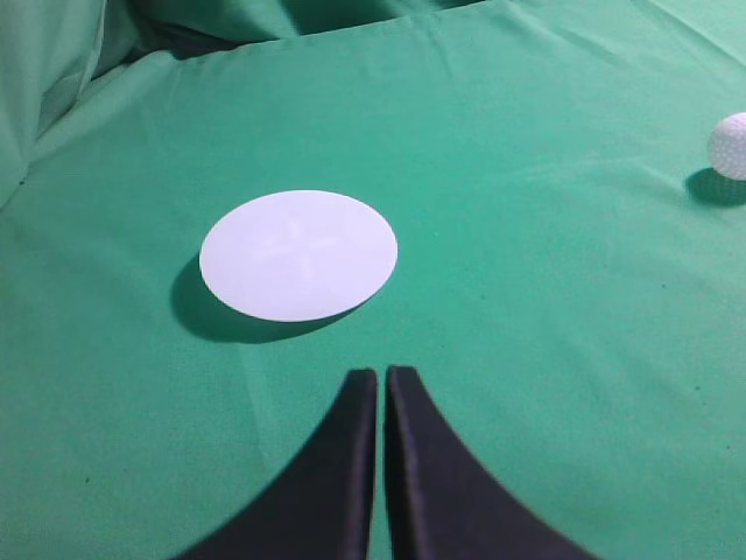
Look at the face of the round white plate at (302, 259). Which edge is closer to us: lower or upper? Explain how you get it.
Normal (right, down, forward): (-0.05, -0.71, -0.71)
Result: lower
